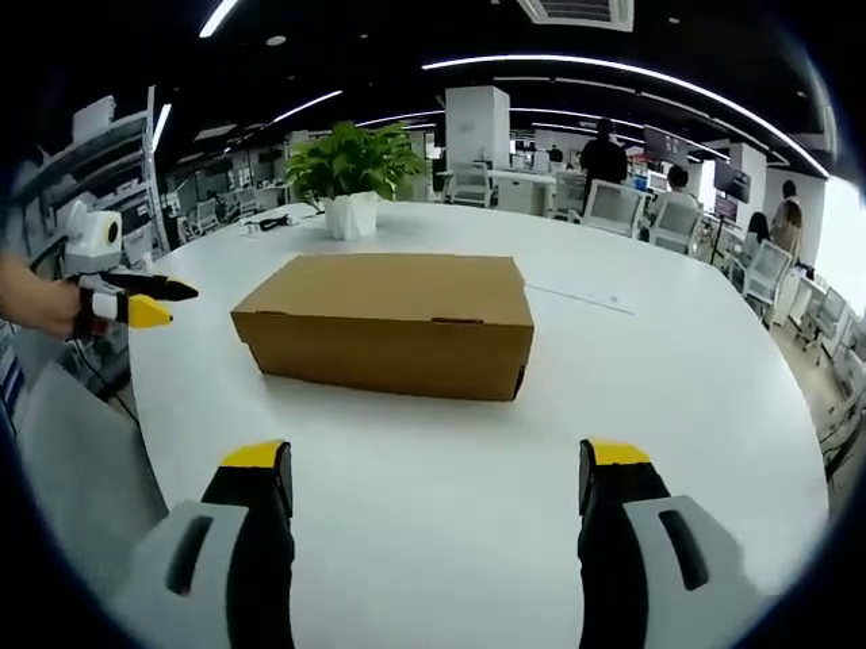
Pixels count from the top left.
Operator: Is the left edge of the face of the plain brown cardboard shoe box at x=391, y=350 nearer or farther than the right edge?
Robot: Farther
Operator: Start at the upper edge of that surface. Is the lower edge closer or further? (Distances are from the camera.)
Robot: Further
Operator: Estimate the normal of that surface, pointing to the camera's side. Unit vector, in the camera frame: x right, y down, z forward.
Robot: [-0.13, 0.59, -0.79]
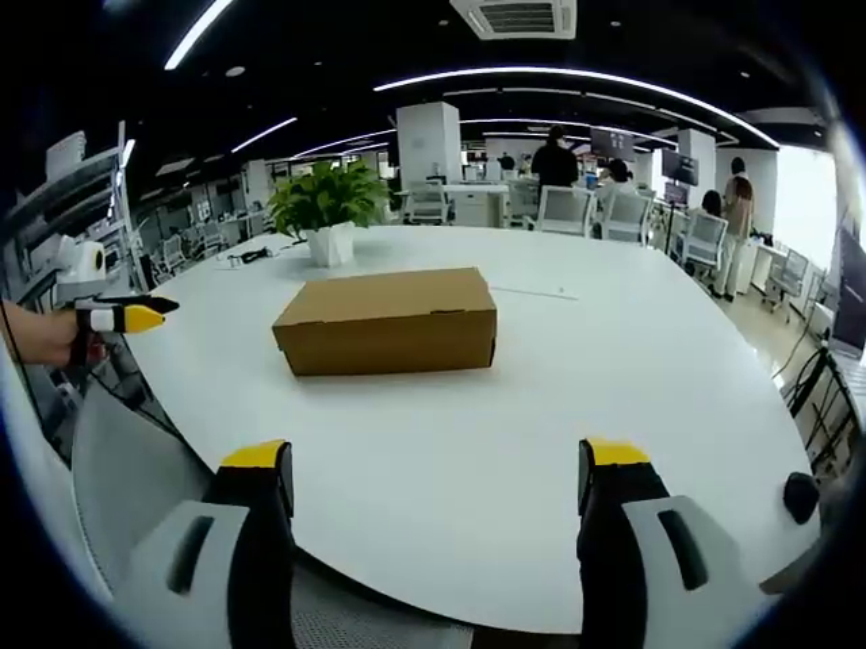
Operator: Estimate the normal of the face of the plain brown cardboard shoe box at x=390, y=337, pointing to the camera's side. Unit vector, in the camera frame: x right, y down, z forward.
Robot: [0.03, 0.55, -0.83]
